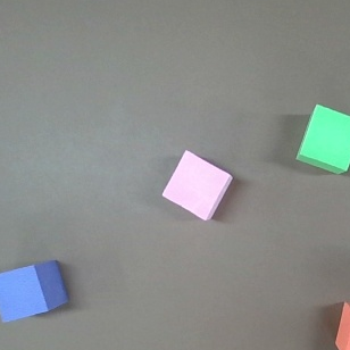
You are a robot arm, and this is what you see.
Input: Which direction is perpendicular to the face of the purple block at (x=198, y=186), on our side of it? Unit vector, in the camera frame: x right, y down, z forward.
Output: x=-0.18, y=-0.07, z=-0.98
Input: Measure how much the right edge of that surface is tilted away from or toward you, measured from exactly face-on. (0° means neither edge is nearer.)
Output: 7 degrees toward me
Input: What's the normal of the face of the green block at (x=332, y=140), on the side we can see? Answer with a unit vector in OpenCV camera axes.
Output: x=-0.17, y=-0.06, z=-0.98
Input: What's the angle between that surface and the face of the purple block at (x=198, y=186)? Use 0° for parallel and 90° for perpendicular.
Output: 0 degrees
